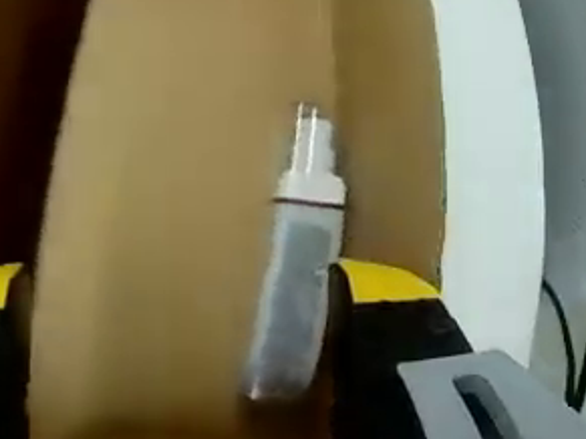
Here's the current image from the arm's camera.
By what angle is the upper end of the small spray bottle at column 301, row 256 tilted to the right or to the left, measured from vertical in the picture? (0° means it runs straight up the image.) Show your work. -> Ends: upper column 317, row 105; lower column 273, row 402
Result: to the right by 9°
